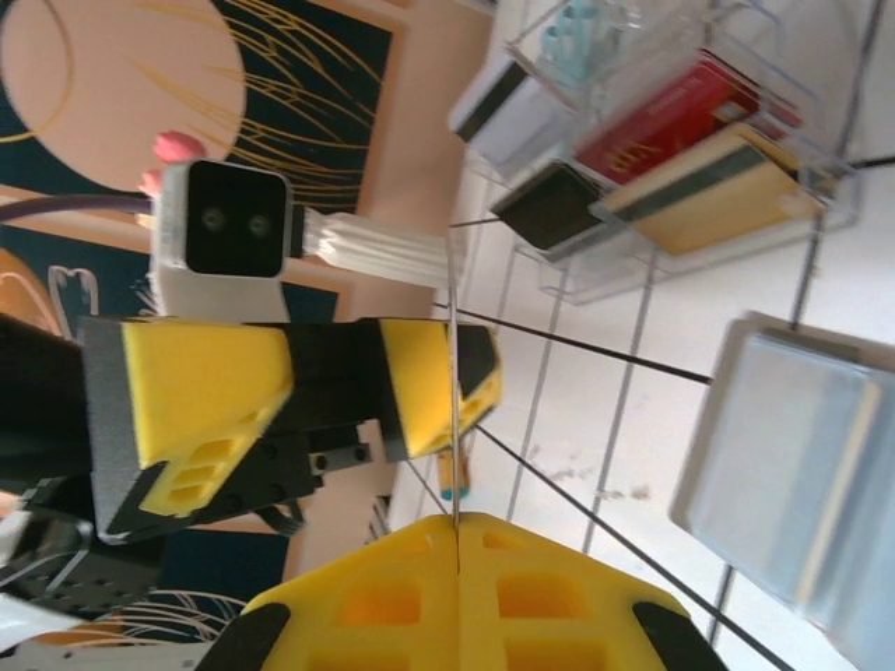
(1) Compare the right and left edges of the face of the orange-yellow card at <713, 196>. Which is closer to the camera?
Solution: Right
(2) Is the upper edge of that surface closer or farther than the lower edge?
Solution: Closer
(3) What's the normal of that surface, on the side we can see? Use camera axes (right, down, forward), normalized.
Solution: [-0.46, 0.84, -0.27]
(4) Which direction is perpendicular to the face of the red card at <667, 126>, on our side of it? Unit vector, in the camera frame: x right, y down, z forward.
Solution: [-0.35, 0.90, -0.24]
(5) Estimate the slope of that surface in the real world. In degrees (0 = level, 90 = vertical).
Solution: 75°
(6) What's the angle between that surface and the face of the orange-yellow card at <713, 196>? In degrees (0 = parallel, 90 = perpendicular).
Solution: 7°
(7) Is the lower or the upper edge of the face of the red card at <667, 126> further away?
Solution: Lower
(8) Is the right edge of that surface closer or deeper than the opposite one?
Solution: Closer
